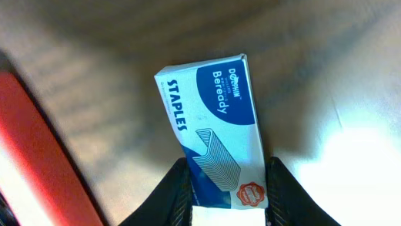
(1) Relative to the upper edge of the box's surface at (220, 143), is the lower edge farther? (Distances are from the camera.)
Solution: yep
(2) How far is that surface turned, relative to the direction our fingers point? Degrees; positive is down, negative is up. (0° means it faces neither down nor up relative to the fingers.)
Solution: -10
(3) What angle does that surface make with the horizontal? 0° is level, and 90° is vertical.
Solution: 3°
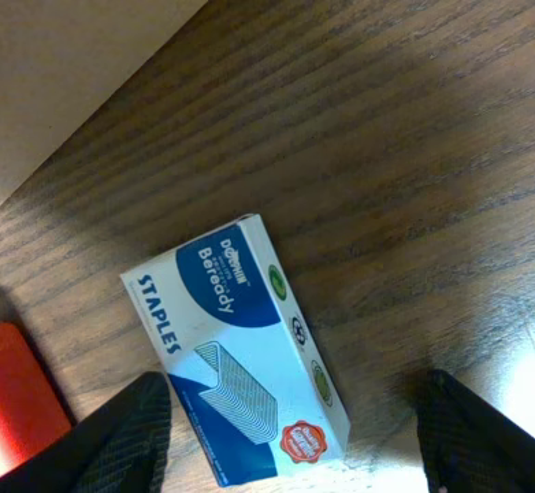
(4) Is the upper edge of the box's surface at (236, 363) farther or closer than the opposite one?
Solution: closer
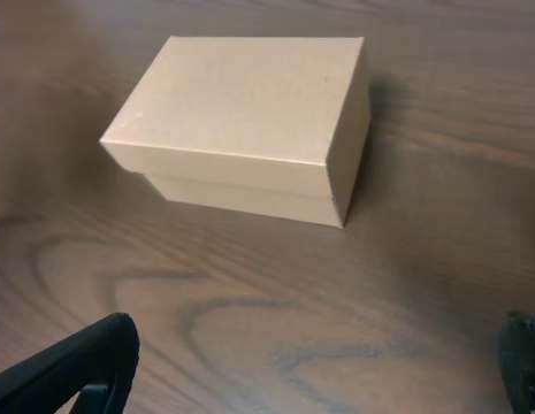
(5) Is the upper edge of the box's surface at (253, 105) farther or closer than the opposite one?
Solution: farther
